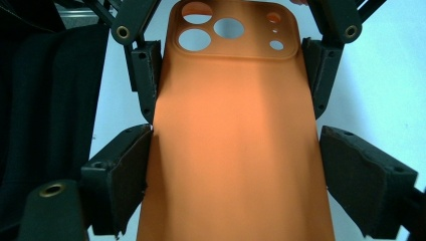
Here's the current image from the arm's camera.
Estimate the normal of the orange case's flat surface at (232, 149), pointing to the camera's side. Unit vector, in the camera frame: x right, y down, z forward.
(0.03, -0.32, -0.95)
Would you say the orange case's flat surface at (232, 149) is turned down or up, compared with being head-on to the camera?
up
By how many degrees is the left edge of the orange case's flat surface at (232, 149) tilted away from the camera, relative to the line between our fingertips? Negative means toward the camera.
-1
